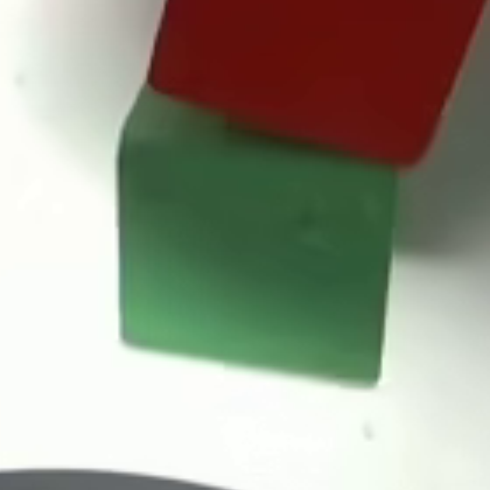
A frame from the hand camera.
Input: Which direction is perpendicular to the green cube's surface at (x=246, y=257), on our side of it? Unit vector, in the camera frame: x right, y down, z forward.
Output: [-0.14, 0.51, -0.85]
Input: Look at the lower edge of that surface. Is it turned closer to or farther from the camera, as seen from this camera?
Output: Farther from the camera
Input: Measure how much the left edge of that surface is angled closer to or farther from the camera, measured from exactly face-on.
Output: 9° farther from the camera
